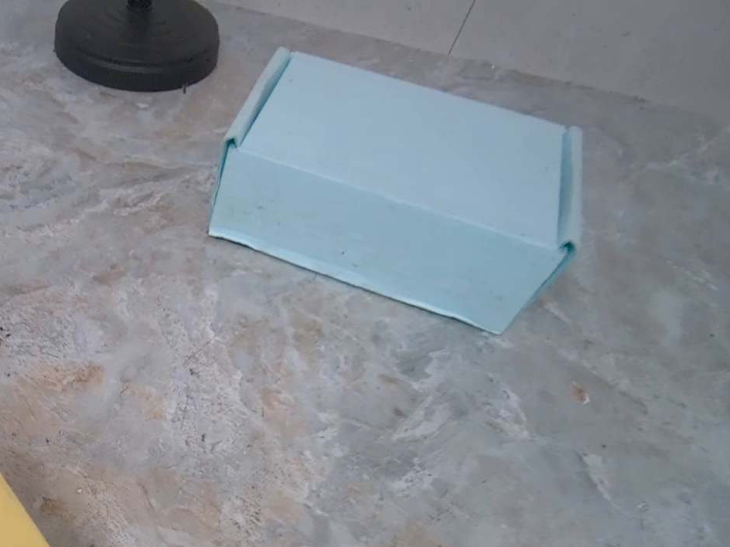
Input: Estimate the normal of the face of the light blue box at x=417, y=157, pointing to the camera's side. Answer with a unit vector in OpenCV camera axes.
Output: x=0.37, y=-0.74, z=-0.56
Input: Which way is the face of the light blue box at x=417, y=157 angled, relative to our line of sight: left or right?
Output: Right.
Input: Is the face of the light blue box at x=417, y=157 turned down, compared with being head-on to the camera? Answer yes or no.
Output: No.
